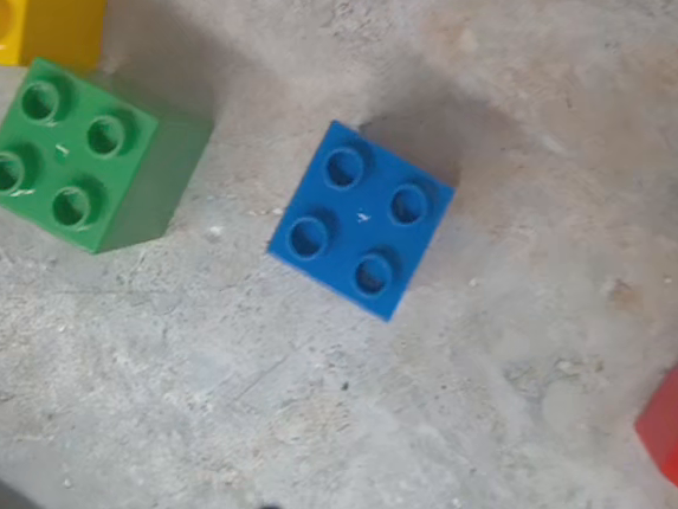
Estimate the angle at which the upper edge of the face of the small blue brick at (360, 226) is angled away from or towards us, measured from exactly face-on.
Towards by 6 degrees.
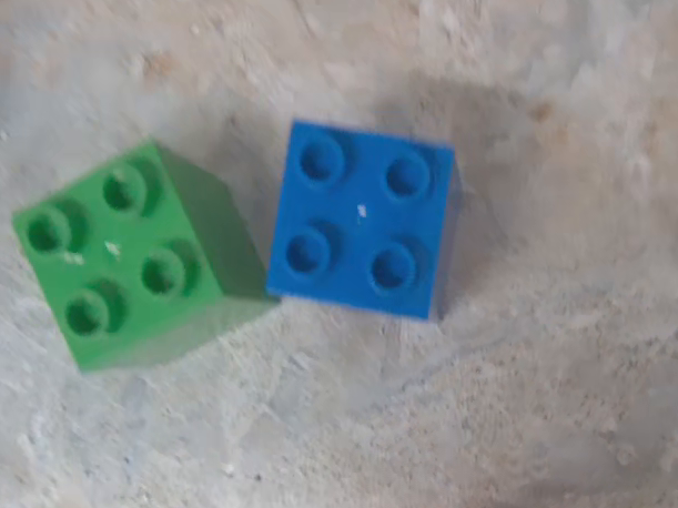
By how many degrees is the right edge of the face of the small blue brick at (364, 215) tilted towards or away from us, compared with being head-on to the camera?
Towards by 11 degrees.
